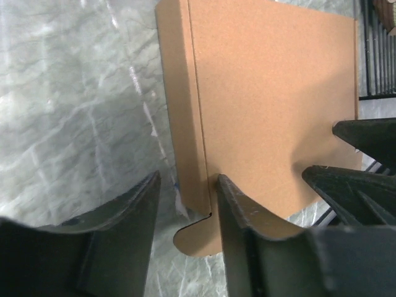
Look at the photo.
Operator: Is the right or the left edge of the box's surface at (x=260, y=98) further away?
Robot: right
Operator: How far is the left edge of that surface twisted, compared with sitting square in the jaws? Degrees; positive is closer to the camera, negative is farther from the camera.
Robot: 33
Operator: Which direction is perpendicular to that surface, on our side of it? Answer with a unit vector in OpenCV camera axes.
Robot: (0.55, 0.08, -0.83)
